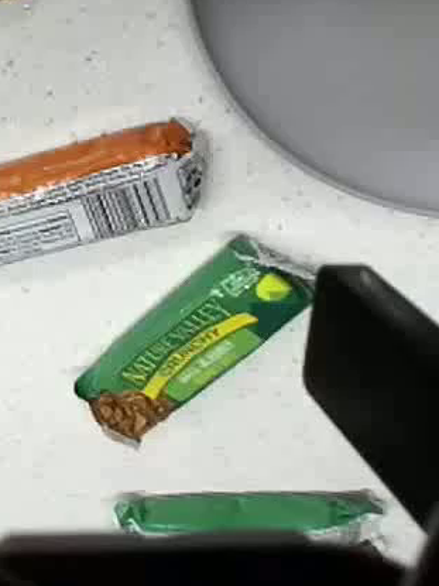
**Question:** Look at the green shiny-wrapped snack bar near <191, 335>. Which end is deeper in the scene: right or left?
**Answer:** Left

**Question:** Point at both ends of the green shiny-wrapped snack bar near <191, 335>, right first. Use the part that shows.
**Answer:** <292, 248> and <94, 419>

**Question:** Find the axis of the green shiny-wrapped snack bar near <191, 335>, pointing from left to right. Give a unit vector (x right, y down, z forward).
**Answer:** (0.67, -0.63, -0.40)

